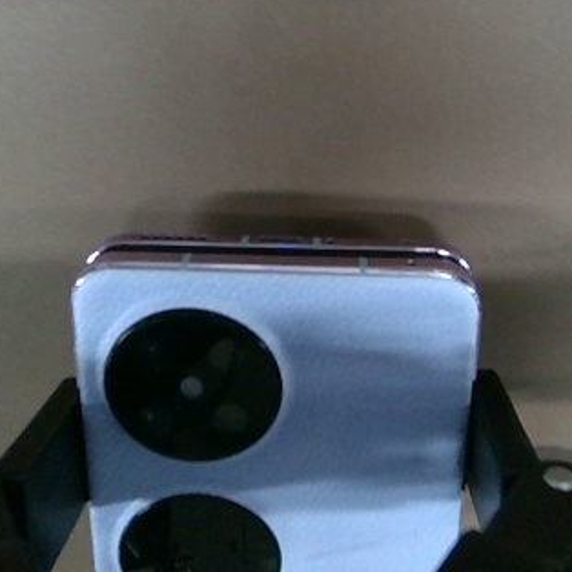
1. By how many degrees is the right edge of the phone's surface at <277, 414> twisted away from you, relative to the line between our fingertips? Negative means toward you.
1
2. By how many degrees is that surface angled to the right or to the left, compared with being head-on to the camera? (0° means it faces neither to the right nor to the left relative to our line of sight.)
2 deg to the left
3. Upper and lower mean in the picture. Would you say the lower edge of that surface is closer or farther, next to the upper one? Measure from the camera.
farther
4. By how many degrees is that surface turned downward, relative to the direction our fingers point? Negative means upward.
8
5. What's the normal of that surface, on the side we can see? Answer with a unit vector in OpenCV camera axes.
(-0.02, 0.44, -0.90)
